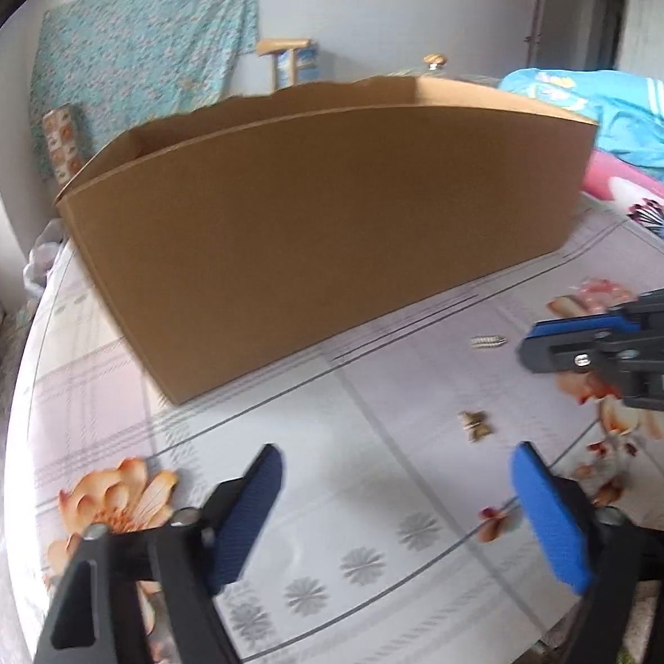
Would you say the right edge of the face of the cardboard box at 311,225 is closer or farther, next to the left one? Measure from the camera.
Farther
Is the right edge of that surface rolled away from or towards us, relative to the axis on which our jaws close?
Away from us
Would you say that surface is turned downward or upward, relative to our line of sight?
Downward
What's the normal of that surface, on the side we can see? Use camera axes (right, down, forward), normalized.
[0.43, 0.64, -0.64]
